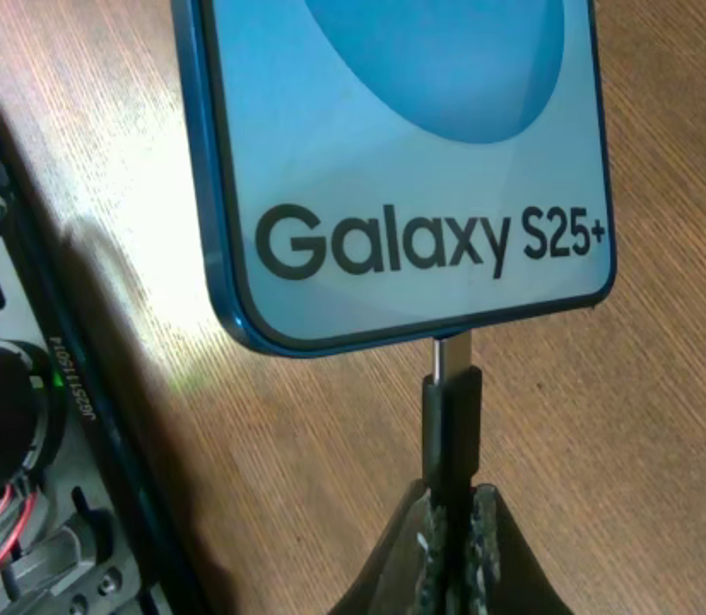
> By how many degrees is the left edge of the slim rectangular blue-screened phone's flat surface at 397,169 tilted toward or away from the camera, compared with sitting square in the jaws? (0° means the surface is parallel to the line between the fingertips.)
41° toward the camera
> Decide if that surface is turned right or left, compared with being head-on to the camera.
right
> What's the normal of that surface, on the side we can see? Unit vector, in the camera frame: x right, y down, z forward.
[0.49, -0.04, -0.87]
